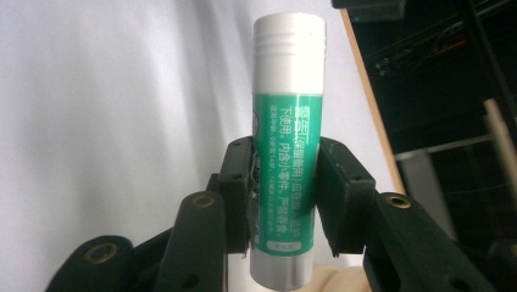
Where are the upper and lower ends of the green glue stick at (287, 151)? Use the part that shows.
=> (291, 13) and (282, 290)
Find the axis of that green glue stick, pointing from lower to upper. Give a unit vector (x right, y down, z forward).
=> (0.02, -0.99, -0.10)
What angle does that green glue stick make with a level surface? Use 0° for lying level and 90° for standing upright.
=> 19°
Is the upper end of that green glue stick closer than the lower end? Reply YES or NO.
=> YES
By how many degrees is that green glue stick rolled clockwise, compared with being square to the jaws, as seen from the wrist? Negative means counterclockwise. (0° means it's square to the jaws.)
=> 1
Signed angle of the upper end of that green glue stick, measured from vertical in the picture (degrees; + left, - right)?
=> -2
